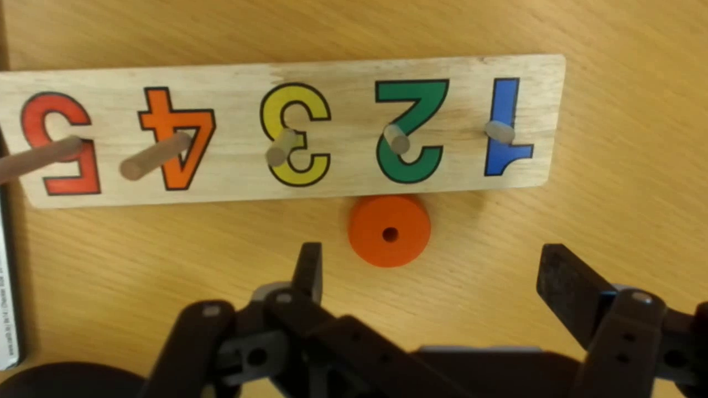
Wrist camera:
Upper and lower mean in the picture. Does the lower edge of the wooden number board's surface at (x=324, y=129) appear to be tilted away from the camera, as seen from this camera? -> yes
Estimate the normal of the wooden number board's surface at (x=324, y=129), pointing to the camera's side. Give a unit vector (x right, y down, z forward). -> (0.04, 0.37, -0.93)
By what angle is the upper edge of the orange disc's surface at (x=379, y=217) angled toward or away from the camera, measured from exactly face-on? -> toward by 25 degrees
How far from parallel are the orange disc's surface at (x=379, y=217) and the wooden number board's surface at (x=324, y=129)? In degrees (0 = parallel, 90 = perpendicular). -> 1 degree
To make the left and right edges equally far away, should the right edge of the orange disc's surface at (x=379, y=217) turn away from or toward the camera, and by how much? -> turn it toward the camera by 6 degrees
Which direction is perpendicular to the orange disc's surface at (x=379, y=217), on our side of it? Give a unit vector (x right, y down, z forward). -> (0.03, 0.38, -0.93)
